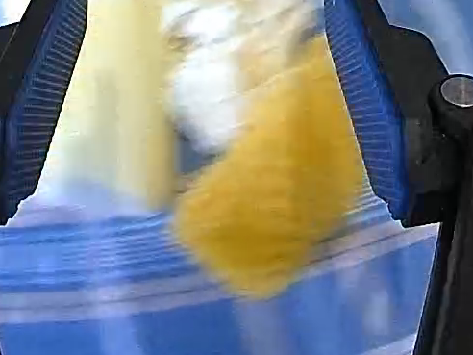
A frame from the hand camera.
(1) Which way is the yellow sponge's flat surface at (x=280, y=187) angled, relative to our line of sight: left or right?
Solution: Right.
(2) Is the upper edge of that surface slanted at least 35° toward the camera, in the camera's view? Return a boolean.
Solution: False
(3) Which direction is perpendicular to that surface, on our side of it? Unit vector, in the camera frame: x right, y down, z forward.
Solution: x=0.48, y=0.31, z=-0.82
